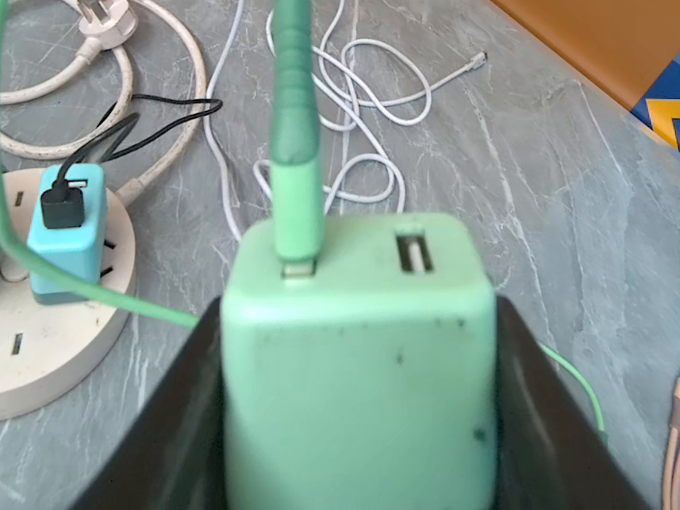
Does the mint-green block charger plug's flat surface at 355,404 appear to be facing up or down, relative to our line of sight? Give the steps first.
Normal (right, down, forward): [0.01, 0.49, -0.87]
Result: down
